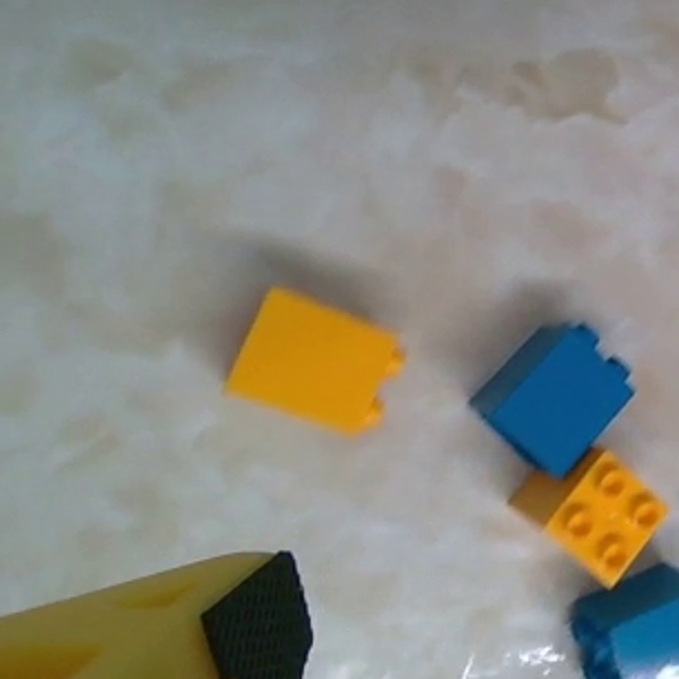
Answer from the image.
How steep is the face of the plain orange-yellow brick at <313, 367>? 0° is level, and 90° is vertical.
2°
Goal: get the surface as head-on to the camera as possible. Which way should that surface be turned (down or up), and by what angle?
turn it 3° up
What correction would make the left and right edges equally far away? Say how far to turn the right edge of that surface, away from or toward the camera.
turn it 3° toward the camera
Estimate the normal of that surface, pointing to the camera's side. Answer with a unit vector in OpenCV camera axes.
(0.08, 0.02, -1.00)
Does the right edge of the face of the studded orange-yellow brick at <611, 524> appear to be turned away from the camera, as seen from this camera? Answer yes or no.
yes
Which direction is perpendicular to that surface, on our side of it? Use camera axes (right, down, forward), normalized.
(0.09, 0.02, -1.00)
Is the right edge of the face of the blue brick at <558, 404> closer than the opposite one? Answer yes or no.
no
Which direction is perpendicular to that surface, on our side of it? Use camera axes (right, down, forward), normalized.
(0.09, 0.02, -1.00)
